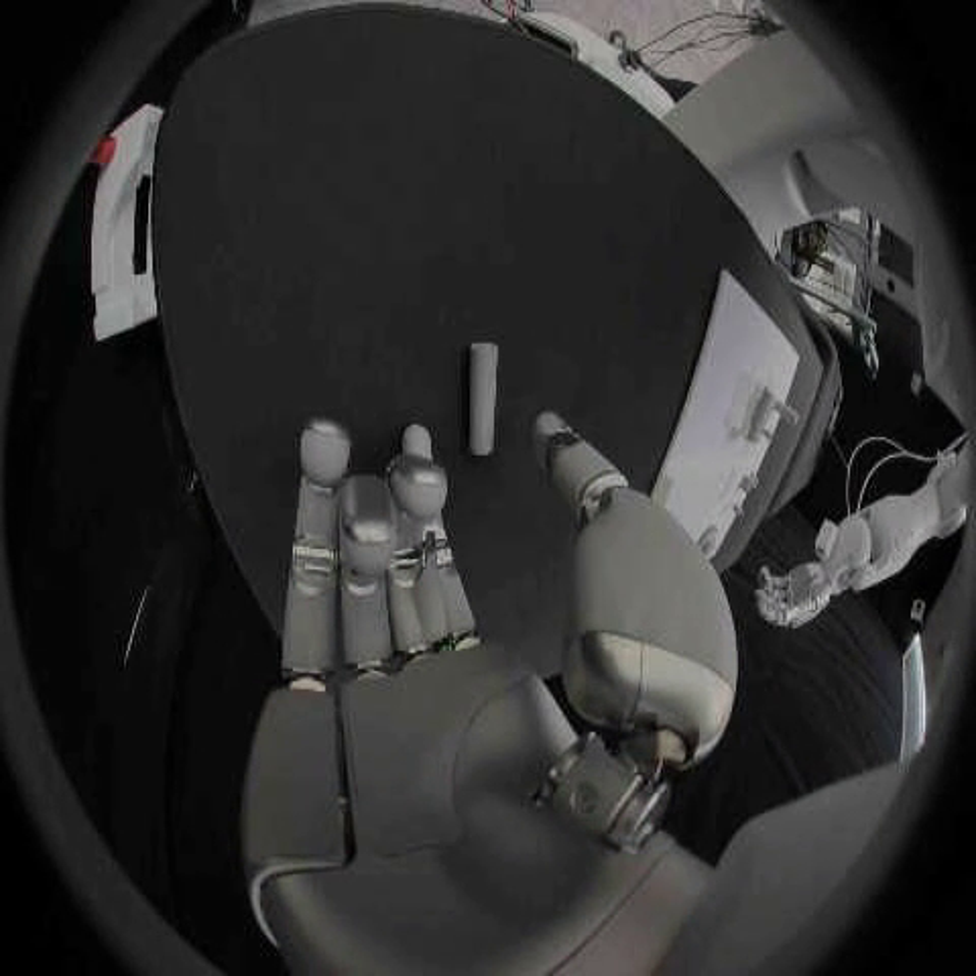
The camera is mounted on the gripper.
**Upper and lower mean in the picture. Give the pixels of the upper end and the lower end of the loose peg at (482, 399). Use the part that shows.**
(483, 342) and (481, 456)

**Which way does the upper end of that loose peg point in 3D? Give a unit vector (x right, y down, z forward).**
[0.04, -0.83, -0.55]

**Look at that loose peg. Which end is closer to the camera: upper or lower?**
Upper

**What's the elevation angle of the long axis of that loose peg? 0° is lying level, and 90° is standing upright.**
1°

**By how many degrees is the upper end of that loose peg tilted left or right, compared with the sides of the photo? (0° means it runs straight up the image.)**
1° right

